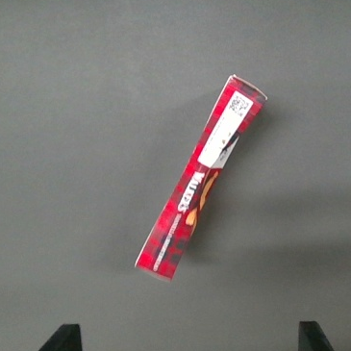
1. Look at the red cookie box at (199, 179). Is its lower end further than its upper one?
yes
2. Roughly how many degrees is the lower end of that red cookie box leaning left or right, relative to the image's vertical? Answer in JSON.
{"direction": "left", "degrees": 27}
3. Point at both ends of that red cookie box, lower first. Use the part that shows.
(150, 273) and (249, 83)
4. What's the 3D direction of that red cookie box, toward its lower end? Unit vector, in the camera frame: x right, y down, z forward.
[-0.43, 0.87, 0.25]
